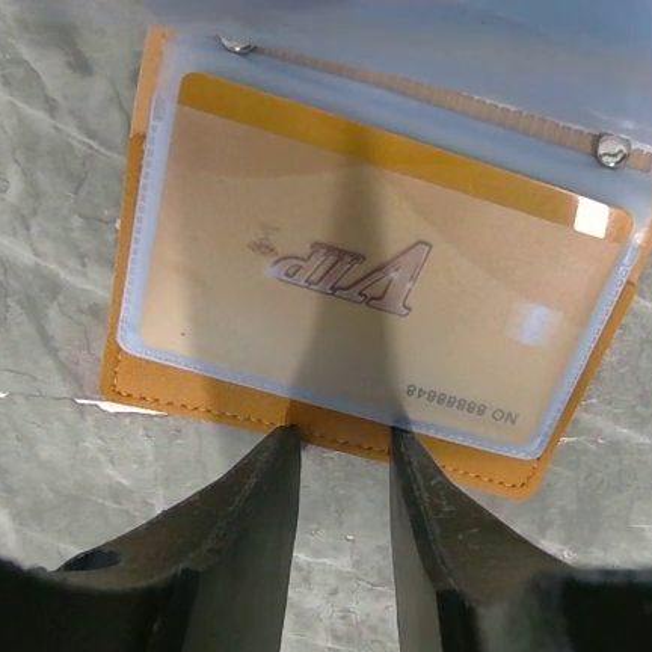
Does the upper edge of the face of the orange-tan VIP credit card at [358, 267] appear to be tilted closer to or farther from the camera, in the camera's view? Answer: closer to the camera
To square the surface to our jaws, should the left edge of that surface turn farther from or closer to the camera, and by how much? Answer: 0 deg
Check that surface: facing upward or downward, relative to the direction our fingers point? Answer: upward
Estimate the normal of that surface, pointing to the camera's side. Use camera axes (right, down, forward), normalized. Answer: (-0.07, 0.41, -0.91)
